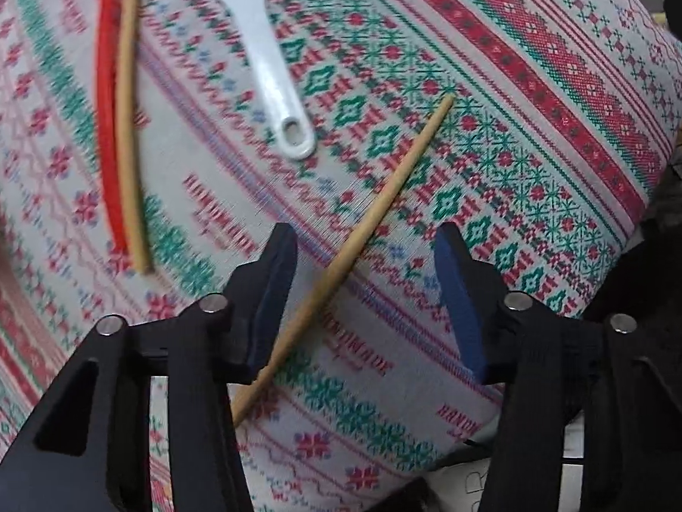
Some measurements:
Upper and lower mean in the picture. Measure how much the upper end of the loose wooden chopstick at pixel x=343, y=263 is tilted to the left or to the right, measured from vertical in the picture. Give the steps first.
Ends: upper x=451, y=93; lower x=229, y=424
Result: 34 degrees right
